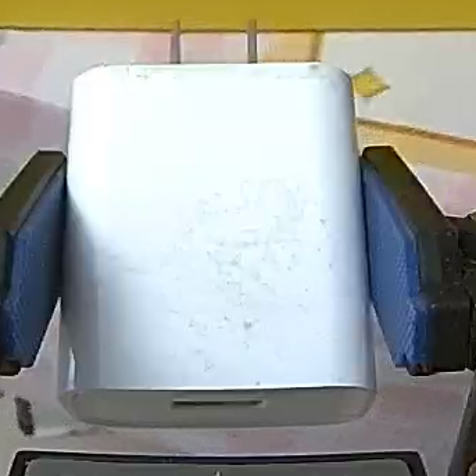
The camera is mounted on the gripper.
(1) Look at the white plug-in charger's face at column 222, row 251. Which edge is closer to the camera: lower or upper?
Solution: The lower edge.
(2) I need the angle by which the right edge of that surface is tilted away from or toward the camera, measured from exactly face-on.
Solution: 4 degrees toward the camera.
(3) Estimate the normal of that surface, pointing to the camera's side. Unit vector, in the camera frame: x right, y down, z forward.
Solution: [-0.05, -0.32, -0.95]
